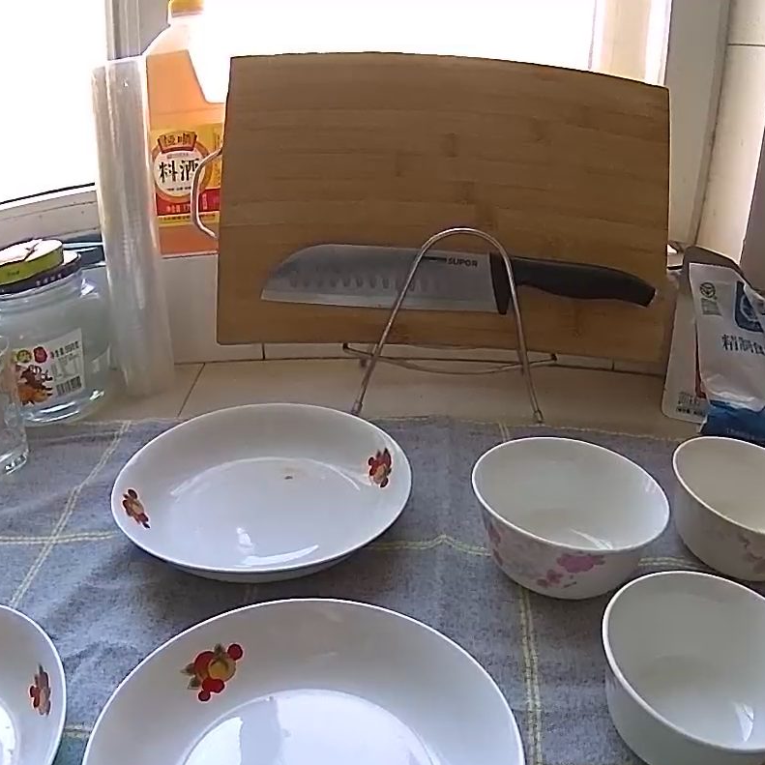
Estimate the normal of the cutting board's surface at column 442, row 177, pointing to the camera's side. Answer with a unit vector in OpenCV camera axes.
x=0.00, y=0.04, z=-1.00
